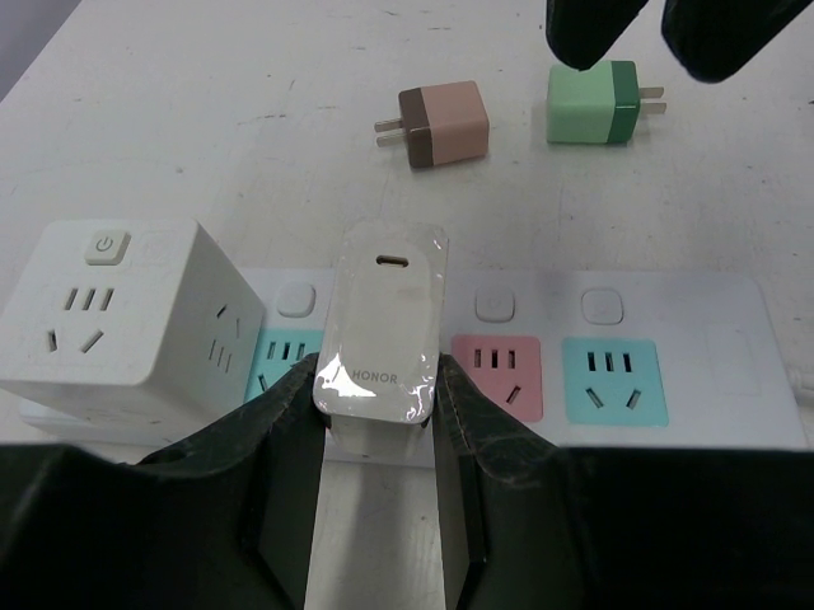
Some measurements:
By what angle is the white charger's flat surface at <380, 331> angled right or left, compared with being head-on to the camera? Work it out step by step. Normal (right, down, forward): x=0.00, y=-0.43, z=-0.90
Result: 3° left.
